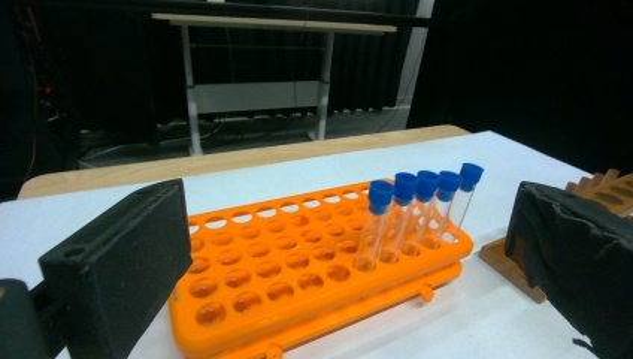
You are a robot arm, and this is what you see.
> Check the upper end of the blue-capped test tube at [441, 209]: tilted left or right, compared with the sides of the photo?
right
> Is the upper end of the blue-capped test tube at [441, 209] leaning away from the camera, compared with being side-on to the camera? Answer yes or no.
no
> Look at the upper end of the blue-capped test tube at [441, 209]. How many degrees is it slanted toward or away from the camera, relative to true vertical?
3° toward the camera
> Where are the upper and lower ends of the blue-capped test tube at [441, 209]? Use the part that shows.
[452, 172] and [430, 247]
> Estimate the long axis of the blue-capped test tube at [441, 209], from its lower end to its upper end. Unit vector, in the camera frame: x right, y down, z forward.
[0.04, -0.85, -0.52]
